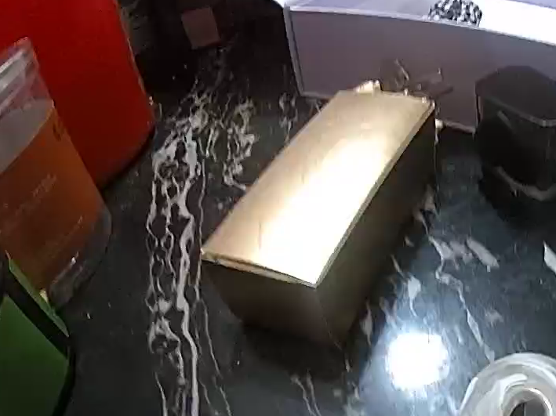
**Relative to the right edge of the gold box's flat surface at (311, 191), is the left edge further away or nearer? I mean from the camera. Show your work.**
Normal (right, down, forward): (-0.24, -0.73, -0.64)
Result: further away

